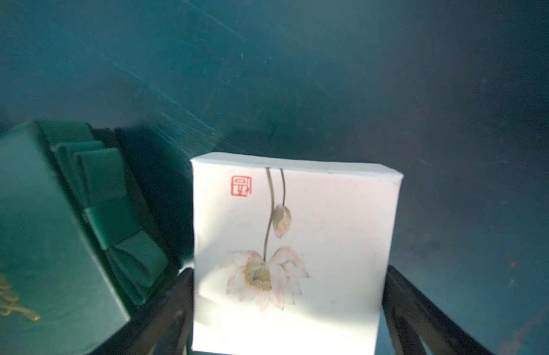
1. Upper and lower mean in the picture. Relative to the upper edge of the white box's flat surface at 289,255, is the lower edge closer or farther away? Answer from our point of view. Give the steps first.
Normal (right, down, forward): [-0.04, 0.14, -0.99]
Result: farther away
